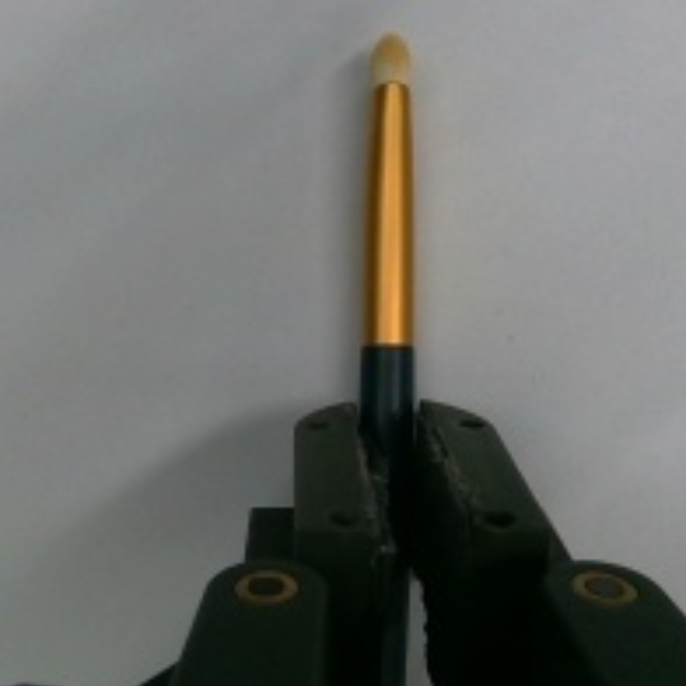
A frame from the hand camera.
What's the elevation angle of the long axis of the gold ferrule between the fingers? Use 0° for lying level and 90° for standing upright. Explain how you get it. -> Ends: upper [391, 85]; lower [387, 344]
Axis, lower to upper (right, down, forward): x=0.02, y=-0.99, z=0.11
Up: x=-0.02, y=-0.10, z=-0.99
Result: 0 degrees
